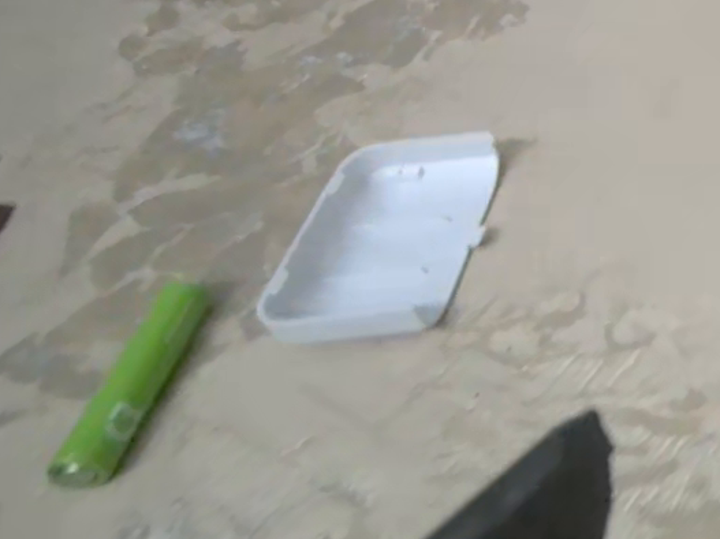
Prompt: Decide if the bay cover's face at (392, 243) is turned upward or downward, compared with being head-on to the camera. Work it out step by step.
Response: Normal (right, down, forward): [-0.30, -0.63, -0.72]
Result: up

